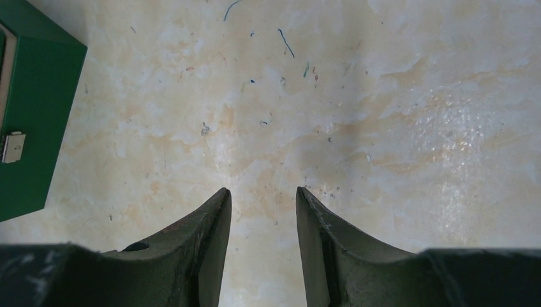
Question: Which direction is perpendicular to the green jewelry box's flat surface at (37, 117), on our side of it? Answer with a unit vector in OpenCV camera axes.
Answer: [0.80, 0.57, -0.20]

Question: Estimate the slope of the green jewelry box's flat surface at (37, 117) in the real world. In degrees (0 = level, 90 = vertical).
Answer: 89°

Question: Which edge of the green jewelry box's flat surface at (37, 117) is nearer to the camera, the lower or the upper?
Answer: the upper edge

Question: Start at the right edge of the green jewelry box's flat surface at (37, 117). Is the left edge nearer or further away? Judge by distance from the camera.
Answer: nearer

